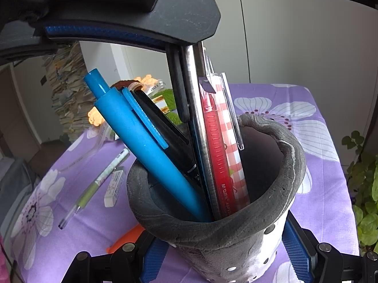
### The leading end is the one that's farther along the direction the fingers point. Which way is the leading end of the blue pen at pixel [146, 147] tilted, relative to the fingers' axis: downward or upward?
downward

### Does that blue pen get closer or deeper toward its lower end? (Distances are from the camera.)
deeper

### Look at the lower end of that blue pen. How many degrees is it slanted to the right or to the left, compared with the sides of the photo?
37 deg to the right

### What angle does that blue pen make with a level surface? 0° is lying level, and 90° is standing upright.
73 deg

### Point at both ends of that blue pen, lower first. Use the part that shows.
[209, 221] and [93, 68]

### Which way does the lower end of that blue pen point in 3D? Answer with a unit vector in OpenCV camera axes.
[0.50, 0.77, 0.39]

